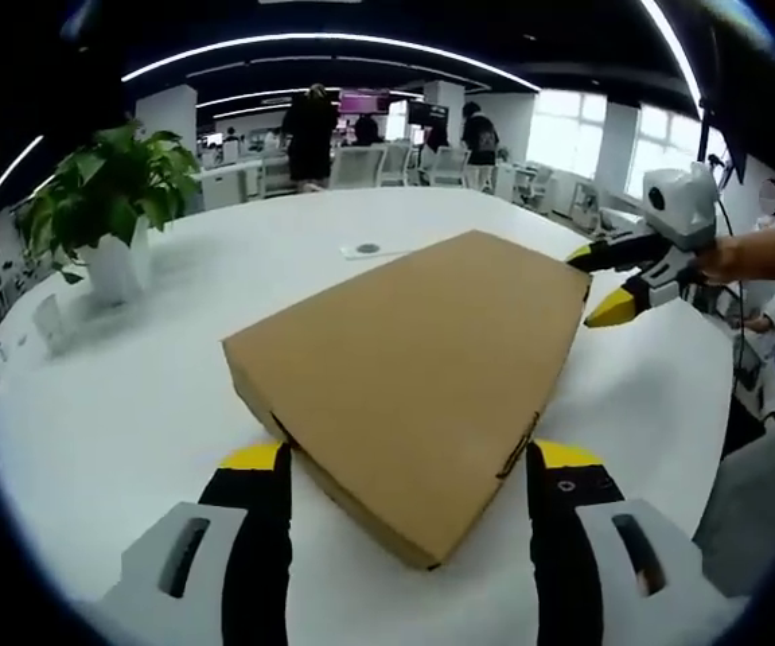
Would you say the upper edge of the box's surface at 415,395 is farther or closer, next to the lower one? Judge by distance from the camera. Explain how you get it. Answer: Normal (right, down, forward): (0.04, -0.78, -0.63)
Result: farther
